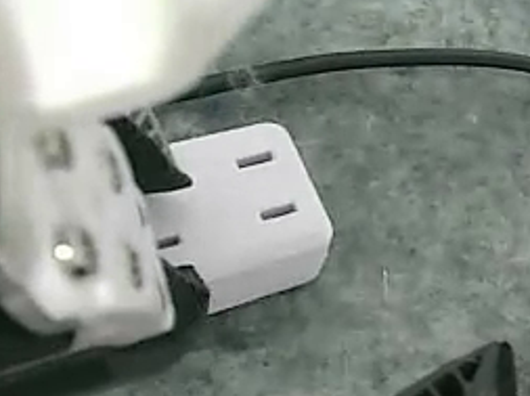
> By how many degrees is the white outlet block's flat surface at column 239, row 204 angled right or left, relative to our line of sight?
4° right
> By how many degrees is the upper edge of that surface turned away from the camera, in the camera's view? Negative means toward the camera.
33
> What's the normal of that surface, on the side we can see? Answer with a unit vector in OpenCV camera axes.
(0.08, -0.55, -0.83)
